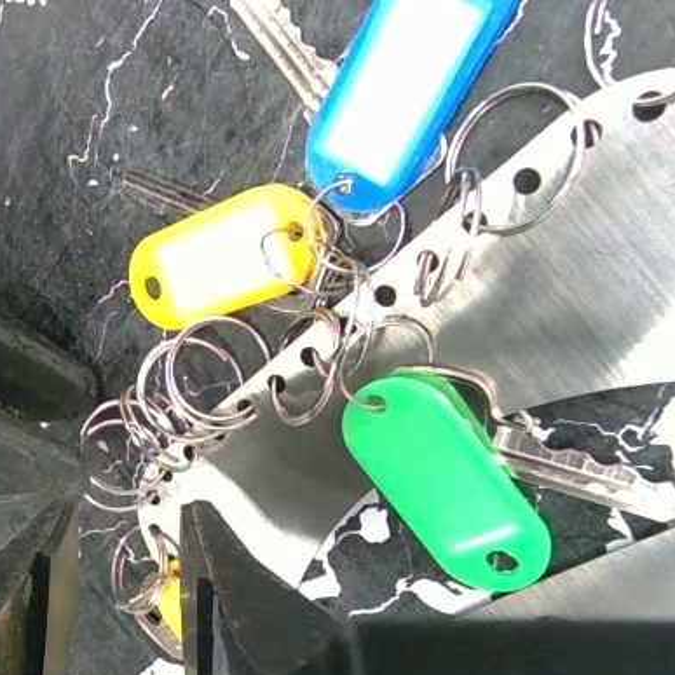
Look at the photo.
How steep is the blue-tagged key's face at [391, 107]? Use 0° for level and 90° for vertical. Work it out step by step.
Normal (right, down, forward): x=-0.39, y=0.12, z=-0.91
Up: x=-0.39, y=0.17, z=-0.90
Result: 3 deg
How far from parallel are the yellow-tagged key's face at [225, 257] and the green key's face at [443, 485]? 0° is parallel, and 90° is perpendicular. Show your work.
Normal (right, down, forward): x=-0.42, y=0.10, z=-0.90
Other normal: x=-0.35, y=0.26, z=-0.90
Result: 10 deg
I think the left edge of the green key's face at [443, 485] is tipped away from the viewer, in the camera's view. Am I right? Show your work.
Normal (right, down, forward): x=-0.35, y=0.26, z=-0.90
Result: yes
